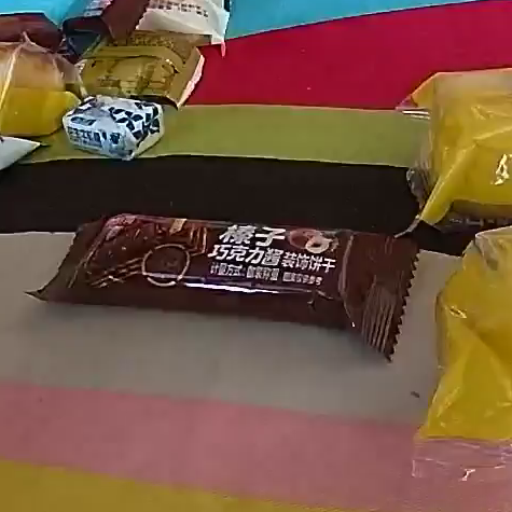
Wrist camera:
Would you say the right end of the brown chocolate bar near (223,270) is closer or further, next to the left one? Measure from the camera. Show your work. Ends: right (411,294); left (36,253)
Axis, left to right (right, down, forward): (0.95, 0.11, -0.28)
Result: closer
